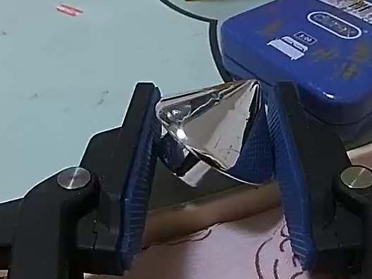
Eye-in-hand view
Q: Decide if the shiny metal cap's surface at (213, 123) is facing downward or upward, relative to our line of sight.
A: upward
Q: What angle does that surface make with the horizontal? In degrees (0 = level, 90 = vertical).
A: 20 degrees
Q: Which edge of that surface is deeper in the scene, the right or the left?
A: the right edge
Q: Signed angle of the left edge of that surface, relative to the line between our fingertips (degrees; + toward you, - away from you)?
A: 11
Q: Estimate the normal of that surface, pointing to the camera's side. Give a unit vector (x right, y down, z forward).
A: x=0.15, y=-0.51, z=-0.85
